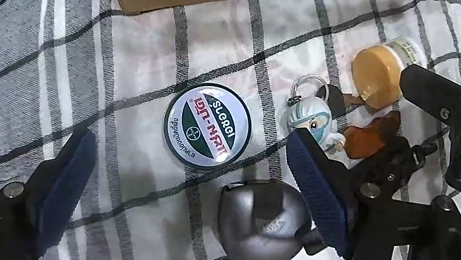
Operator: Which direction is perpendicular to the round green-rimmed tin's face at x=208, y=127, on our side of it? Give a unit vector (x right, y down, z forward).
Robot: (0.17, -0.01, -0.99)
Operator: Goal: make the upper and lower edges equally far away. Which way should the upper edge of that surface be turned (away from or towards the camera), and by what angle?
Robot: turn it towards the camera by 1 degree
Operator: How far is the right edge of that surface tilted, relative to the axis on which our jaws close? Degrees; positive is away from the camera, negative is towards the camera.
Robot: 1
